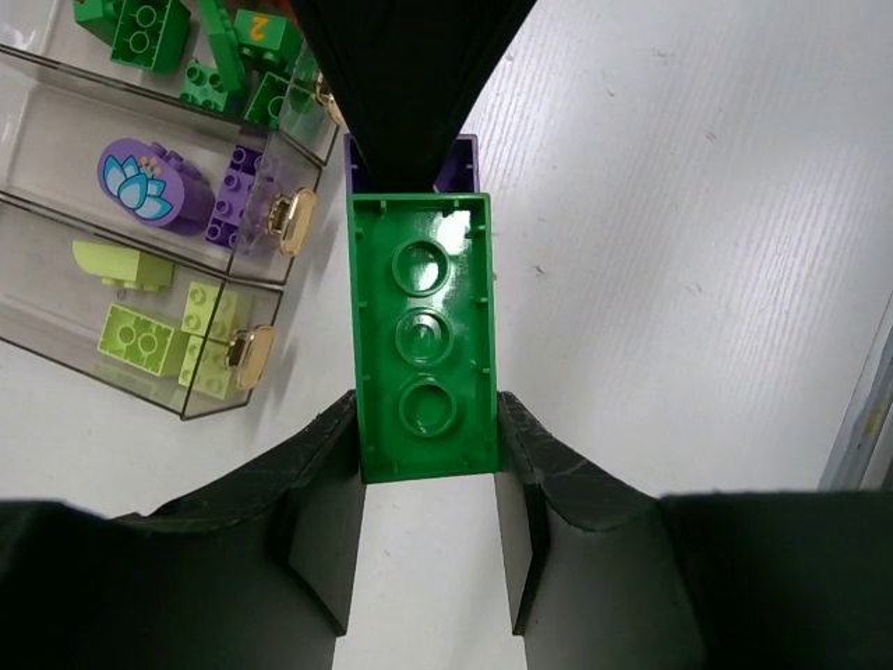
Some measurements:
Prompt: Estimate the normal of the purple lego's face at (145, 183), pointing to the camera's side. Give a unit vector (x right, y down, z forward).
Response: [-0.13, 0.01, -0.99]

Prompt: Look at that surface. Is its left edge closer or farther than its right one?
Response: farther

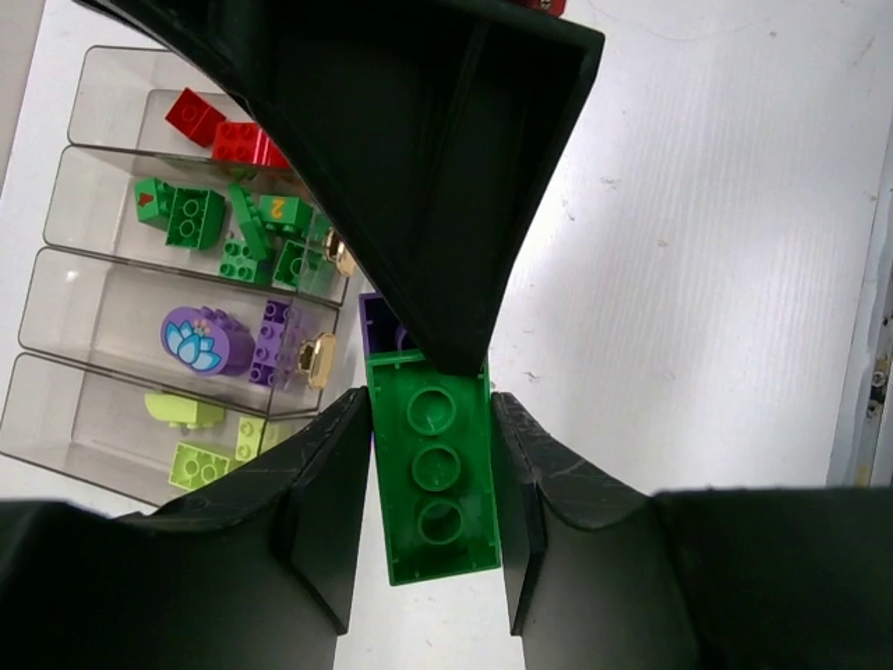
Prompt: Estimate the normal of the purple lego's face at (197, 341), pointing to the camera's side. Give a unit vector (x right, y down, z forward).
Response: [-0.24, -0.09, -0.97]

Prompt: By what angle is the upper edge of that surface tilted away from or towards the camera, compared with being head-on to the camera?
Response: 6° away from the camera

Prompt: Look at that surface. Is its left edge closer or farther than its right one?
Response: farther

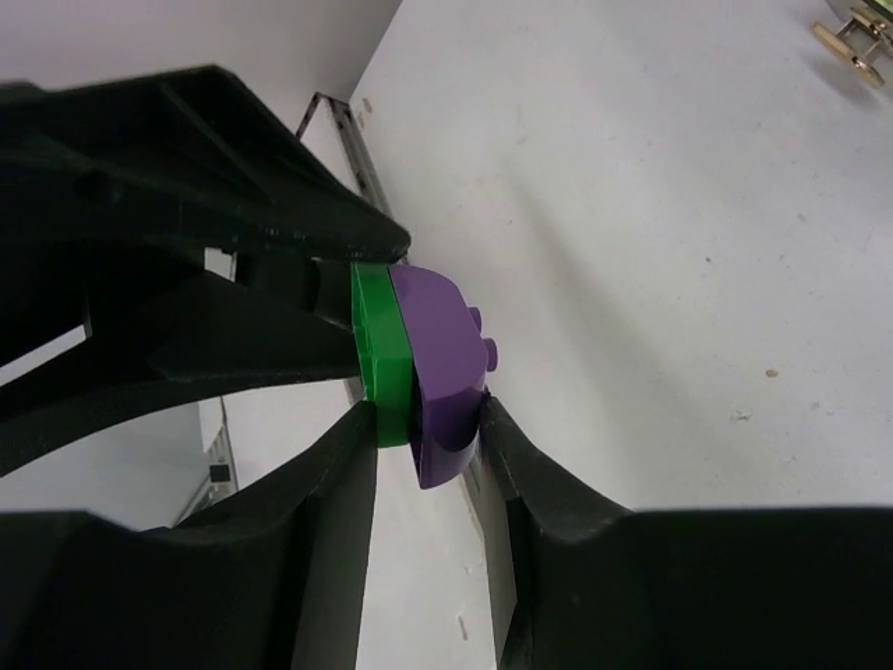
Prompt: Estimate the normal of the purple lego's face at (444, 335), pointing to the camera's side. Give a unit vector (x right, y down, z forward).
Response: [0.04, -0.79, -0.61]

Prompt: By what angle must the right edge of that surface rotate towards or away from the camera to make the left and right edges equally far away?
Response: turn it 4° towards the camera

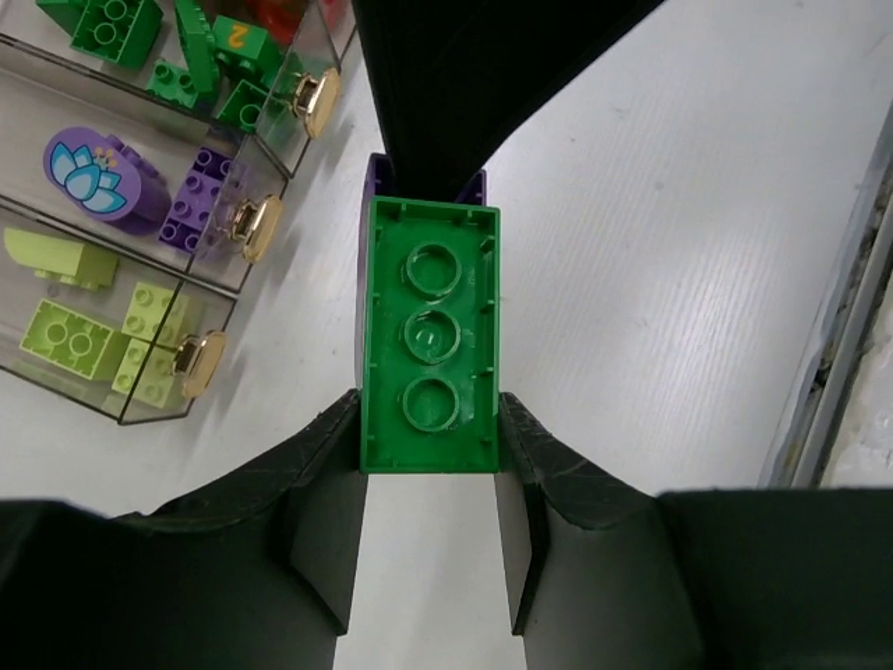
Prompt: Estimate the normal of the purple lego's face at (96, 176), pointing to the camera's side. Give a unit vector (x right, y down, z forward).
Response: [0.00, -0.07, -1.00]

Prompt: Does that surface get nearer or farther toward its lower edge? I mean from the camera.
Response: nearer

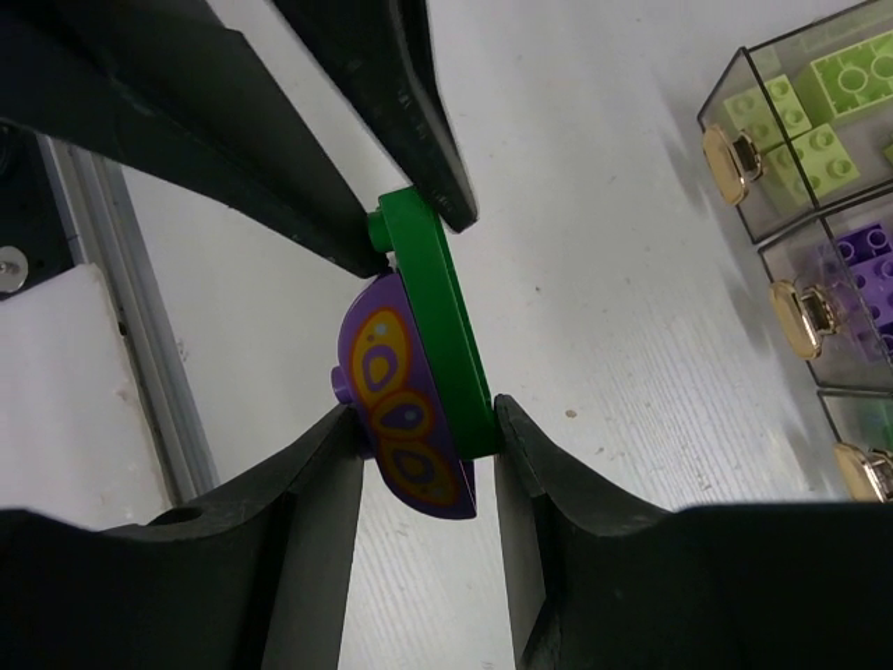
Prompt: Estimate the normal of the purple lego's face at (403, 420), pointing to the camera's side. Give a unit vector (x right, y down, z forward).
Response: [-0.03, 0.32, -0.95]

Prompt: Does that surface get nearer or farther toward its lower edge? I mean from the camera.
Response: farther

